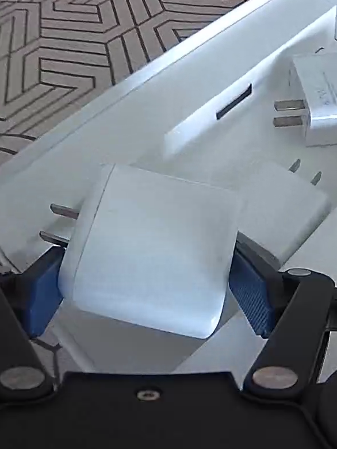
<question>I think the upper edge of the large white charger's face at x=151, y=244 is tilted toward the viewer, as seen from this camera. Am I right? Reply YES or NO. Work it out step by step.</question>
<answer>Normal (right, down, forward): (0.03, -0.36, -0.93)
Result: NO</answer>
